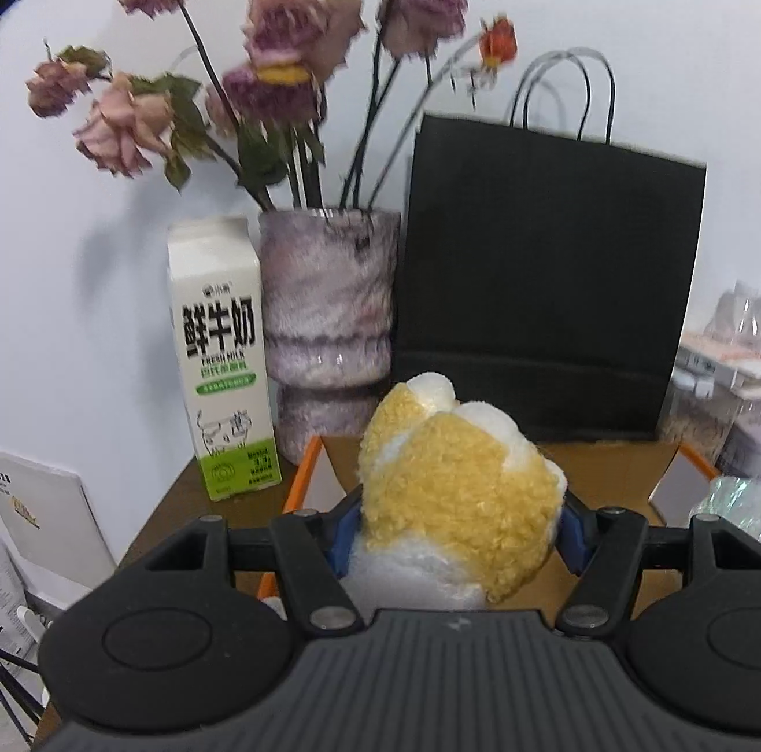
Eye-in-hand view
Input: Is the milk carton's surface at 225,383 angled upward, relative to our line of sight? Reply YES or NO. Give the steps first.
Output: Normal (right, down, forward): [0.50, 0.32, -0.80]
Result: NO
